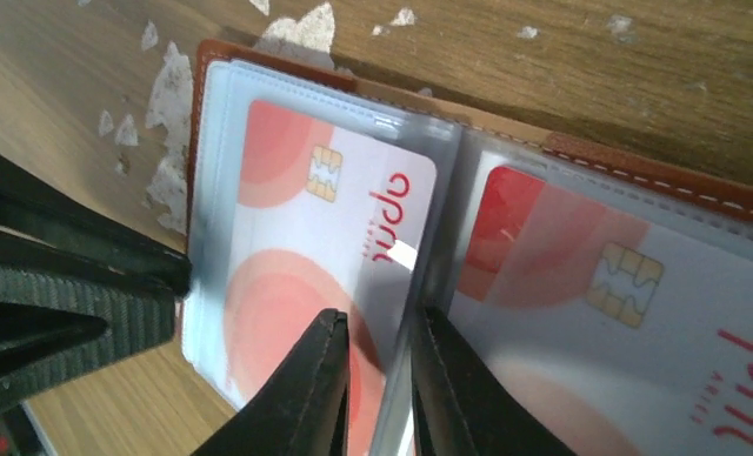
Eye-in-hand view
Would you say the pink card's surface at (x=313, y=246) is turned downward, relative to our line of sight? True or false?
true
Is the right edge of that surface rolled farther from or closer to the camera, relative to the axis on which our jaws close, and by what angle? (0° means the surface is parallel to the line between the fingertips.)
closer to the camera by 35 deg
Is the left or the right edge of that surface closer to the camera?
the right edge
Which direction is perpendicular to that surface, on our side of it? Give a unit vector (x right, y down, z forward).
[-0.59, 0.18, -0.79]
